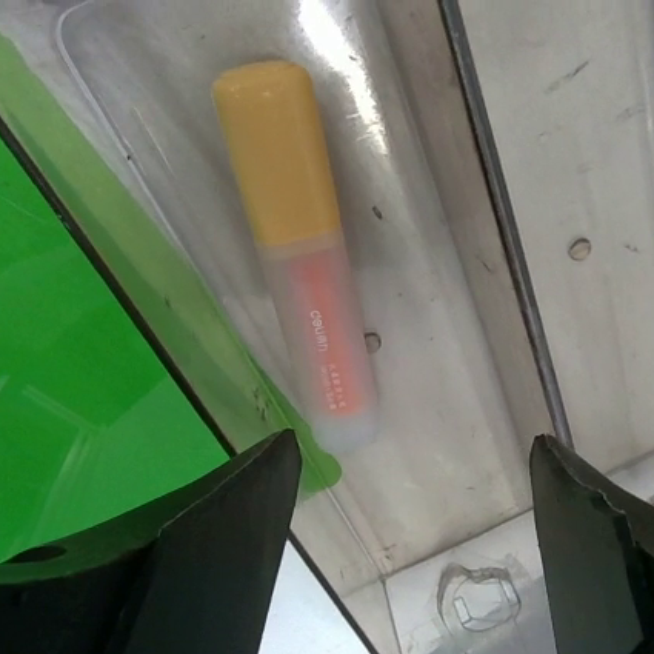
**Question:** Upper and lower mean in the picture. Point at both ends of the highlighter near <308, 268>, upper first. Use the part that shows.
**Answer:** <256, 63> and <355, 449>

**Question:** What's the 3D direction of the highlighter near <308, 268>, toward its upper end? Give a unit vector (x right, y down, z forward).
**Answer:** x=-0.21, y=-0.85, z=-0.48

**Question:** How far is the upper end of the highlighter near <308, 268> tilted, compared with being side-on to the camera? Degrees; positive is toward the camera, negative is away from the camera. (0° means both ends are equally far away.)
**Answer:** 25

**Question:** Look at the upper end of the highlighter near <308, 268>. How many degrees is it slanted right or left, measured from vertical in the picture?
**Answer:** 14° left

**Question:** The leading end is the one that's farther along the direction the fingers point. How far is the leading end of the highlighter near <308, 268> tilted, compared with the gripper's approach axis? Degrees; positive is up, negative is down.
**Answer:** 75

